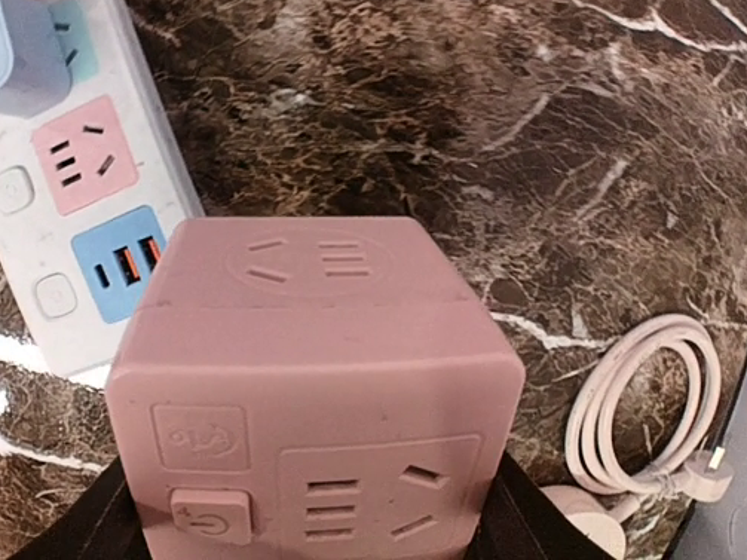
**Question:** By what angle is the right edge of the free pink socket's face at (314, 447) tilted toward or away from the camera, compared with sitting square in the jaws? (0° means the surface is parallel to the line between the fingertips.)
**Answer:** 5° away.

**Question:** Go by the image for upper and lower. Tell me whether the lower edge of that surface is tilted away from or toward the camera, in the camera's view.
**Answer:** Away.

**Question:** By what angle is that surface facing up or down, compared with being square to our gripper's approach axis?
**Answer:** 10° up.

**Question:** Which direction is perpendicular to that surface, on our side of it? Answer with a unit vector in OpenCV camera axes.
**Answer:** (0.20, 0.40, -0.90)

